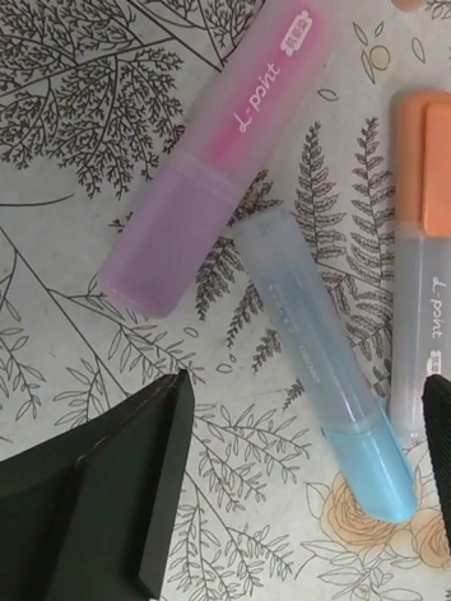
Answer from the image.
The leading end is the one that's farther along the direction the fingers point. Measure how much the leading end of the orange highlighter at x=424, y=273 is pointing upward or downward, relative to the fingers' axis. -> 55 degrees up
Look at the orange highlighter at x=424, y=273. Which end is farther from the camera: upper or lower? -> Lower
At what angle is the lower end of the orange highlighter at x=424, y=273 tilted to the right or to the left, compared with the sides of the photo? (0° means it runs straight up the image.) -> 4 degrees left
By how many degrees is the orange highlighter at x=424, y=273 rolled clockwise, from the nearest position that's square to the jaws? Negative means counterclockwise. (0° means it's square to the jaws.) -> 1
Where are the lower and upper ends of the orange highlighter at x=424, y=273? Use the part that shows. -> x=411, y=447 and x=437, y=92
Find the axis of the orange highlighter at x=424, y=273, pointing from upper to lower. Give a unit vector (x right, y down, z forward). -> (0.02, 0.97, 0.23)
